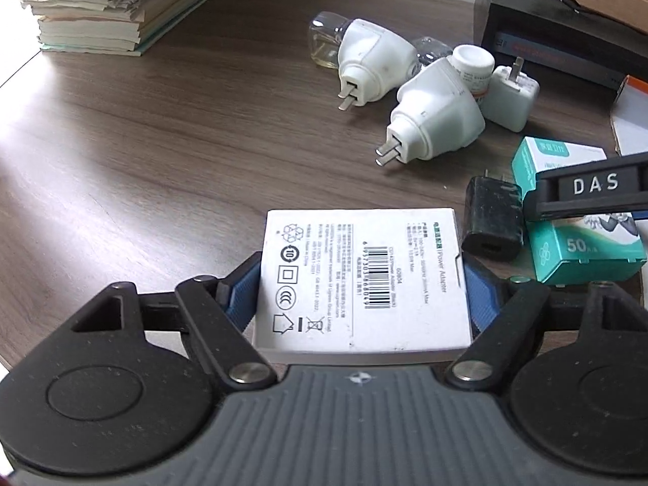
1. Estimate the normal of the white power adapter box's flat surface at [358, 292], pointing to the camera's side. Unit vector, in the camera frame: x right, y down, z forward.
x=-0.08, y=-0.43, z=-0.90
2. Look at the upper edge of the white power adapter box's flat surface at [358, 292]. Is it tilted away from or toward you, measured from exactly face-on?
away
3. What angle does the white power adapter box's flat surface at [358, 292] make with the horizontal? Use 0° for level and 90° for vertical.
7 degrees
